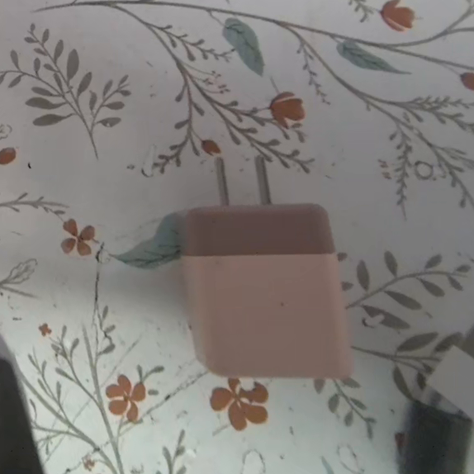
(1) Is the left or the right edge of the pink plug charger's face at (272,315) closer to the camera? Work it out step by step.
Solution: Normal (right, down, forward): [0.24, 0.11, -0.97]
Result: the left edge
